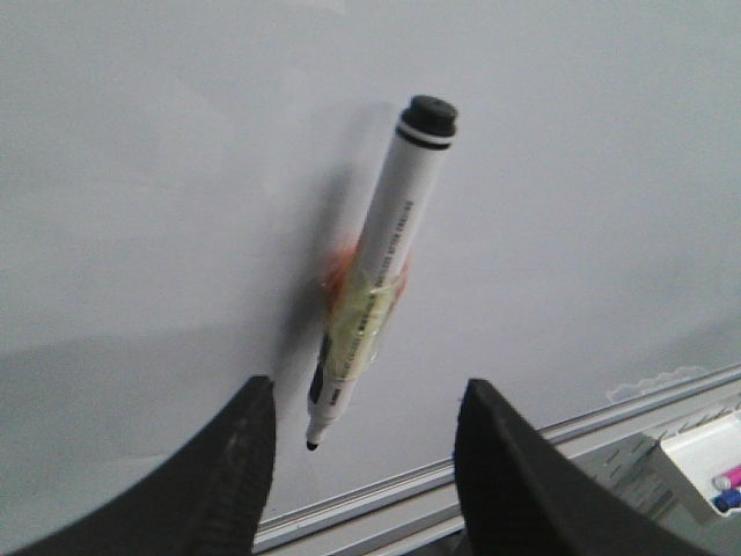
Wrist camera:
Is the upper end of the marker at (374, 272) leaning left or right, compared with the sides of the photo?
Right.
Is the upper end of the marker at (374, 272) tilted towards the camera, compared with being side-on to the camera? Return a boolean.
True
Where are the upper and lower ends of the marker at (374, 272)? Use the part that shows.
(435, 98) and (312, 450)
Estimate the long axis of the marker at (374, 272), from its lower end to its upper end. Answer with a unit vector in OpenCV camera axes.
x=0.28, y=-0.81, z=-0.52
